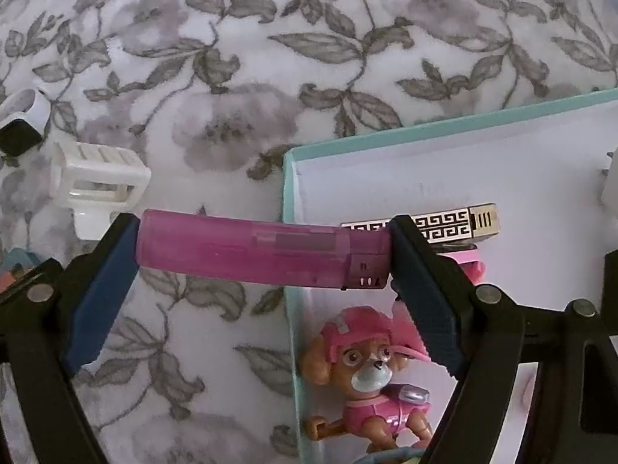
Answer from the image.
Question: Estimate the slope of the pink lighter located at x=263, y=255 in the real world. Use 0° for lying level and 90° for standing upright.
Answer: 9°

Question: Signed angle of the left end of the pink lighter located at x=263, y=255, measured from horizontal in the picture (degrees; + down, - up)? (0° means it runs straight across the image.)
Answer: -7

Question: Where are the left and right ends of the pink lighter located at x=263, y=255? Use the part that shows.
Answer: x=137, y=234 and x=390, y=264

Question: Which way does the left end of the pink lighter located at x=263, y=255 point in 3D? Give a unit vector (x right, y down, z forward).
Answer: [-0.99, -0.10, -0.10]

